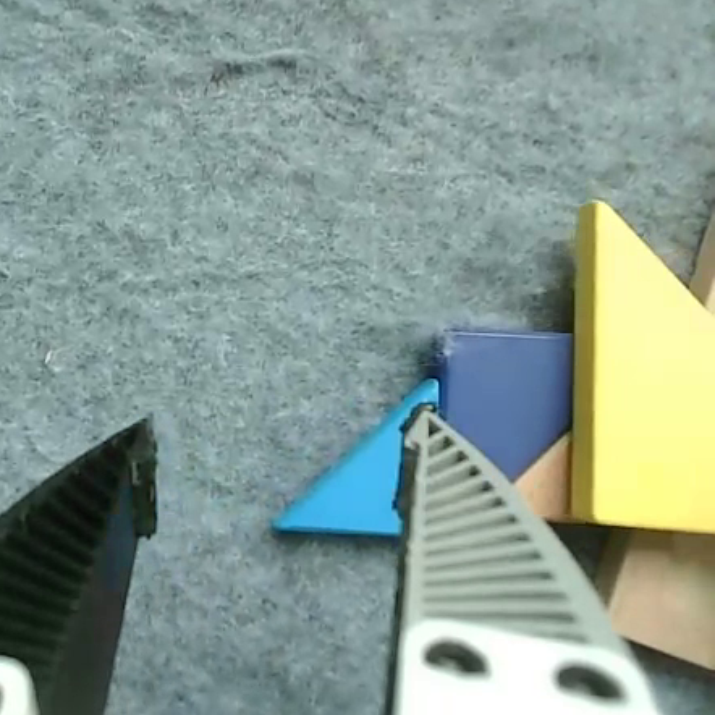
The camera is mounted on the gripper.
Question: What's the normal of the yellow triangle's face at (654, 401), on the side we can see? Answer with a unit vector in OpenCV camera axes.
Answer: (0.20, -0.05, -0.98)

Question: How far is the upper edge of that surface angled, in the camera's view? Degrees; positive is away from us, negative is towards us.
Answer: 0

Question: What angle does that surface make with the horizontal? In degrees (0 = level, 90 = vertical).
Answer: 2°

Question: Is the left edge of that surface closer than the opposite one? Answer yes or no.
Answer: yes

